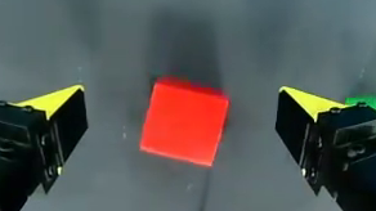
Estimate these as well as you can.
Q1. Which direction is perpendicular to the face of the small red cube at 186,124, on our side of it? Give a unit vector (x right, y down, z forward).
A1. [-0.03, 0.19, -0.98]

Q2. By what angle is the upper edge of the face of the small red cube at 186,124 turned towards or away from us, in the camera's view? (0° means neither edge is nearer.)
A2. towards us by 15°

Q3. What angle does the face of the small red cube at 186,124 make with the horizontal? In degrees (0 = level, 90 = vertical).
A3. 0°

